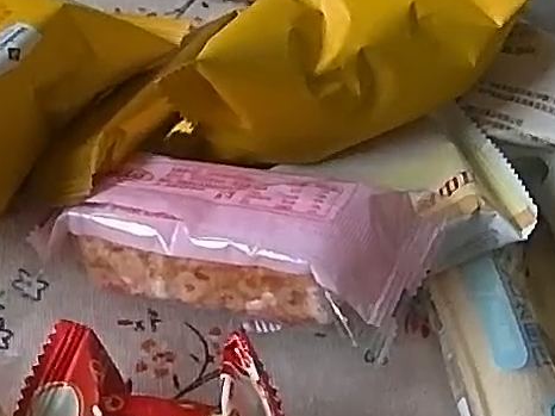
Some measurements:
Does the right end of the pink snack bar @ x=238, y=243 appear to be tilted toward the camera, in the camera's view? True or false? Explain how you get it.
Ends: right x=436, y=269; left x=41, y=218
Axis, left to right (right, down, forward): (0.94, 0.10, -0.33)
Result: True.
